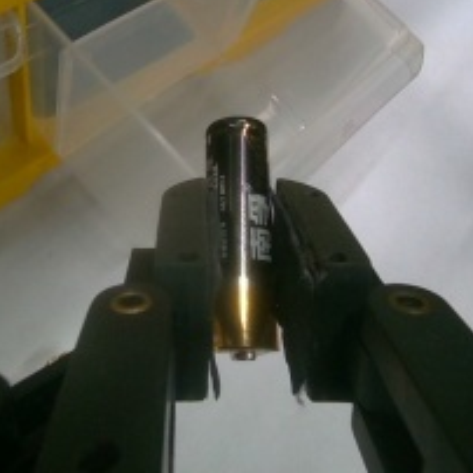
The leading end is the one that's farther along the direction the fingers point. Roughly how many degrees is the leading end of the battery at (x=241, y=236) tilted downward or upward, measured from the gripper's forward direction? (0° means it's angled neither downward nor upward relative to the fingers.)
Up by 58°.
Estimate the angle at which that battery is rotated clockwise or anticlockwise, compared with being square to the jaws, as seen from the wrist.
Anticlockwise by 3°.
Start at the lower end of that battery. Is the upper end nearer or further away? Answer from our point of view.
Further away.
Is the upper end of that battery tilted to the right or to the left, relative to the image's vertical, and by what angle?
Left by 4°.
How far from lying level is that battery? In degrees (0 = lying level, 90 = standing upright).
10°.
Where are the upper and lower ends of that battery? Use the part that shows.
(x=234, y=117) and (x=248, y=359)
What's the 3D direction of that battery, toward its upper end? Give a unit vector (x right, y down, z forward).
x=-0.05, y=-0.99, z=0.16
